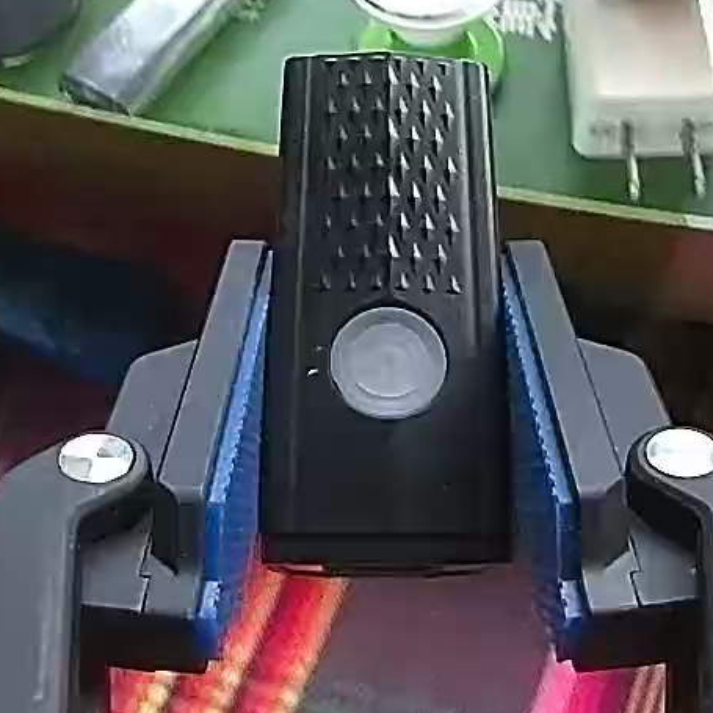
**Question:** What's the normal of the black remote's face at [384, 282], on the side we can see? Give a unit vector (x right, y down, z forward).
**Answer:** (-0.05, -0.24, -0.97)

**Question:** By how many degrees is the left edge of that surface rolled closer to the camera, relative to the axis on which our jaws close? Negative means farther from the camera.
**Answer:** -2

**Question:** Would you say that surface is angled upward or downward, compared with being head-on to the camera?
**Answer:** upward

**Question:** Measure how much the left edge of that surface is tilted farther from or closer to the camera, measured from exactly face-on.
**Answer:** farther from the camera by 1°

